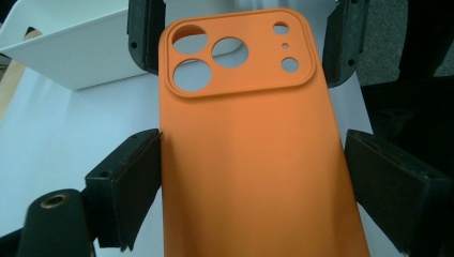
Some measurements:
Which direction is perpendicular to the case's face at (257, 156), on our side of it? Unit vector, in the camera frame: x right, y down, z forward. [-0.02, -0.28, -0.96]
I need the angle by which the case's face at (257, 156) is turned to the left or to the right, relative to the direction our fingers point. 2° left.
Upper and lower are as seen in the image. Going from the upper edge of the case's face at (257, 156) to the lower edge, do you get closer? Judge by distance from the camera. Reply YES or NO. YES
